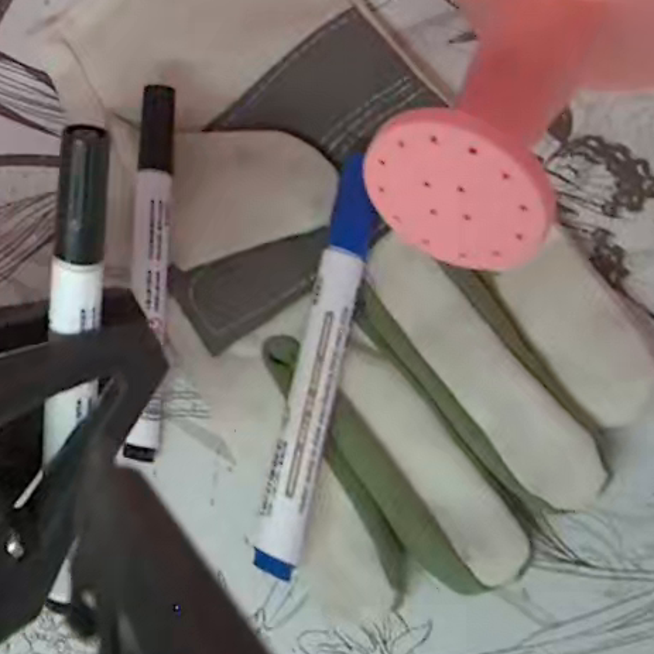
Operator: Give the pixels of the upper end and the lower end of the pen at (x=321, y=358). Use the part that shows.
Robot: (x=369, y=157) and (x=270, y=575)
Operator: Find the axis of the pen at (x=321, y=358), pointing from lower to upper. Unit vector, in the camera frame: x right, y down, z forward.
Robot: (0.29, -0.95, 0.15)
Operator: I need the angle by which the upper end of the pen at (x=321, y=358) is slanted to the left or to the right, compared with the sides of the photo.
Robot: To the right by 13 degrees.
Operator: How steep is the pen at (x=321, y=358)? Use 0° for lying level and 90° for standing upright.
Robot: 3 degrees.
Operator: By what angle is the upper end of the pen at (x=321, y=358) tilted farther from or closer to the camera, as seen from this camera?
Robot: Farther from the camera by 7 degrees.
